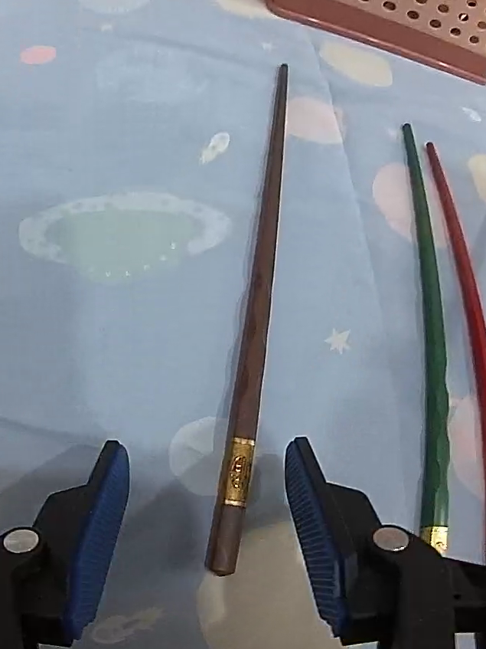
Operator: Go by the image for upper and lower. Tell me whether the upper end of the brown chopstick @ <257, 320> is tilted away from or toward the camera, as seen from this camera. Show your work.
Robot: Ends: upper <282, 64>; lower <220, 575>
Axis, lower to upper (right, down, forward): [0.12, -0.87, 0.48]
Result: away from the camera
